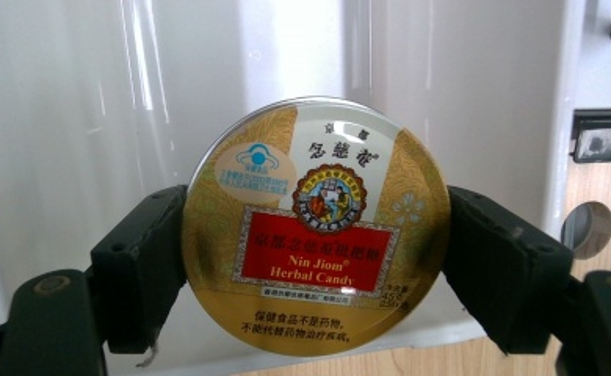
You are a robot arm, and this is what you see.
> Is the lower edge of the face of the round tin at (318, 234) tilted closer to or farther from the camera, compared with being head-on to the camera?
Farther from the camera
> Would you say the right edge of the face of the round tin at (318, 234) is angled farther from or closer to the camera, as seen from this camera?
Farther from the camera
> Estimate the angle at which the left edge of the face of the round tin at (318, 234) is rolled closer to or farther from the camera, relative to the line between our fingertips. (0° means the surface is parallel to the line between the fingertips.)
Closer to the camera by 5°
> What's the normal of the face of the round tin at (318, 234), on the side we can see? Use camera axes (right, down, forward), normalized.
(0.15, 0.26, -0.95)
